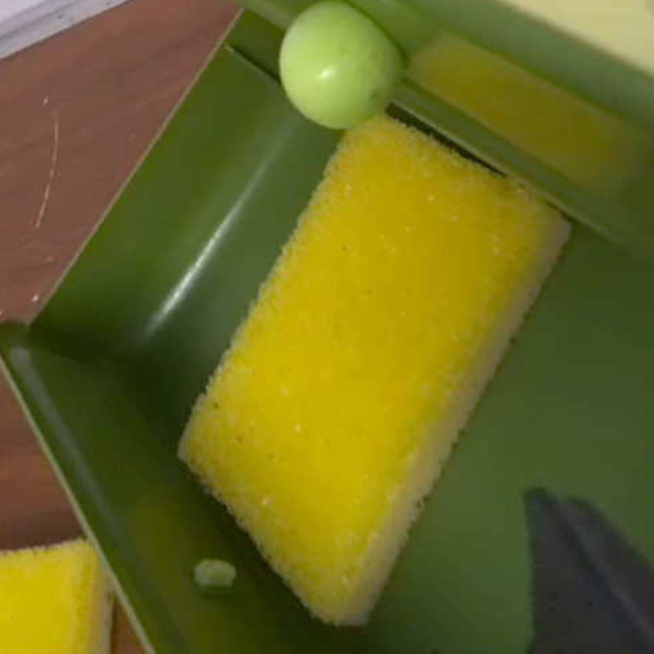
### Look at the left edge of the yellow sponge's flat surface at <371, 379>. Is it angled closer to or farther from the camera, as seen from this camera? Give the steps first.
Normal (right, down, forward): (-0.39, -0.24, -0.89)
Result: farther from the camera

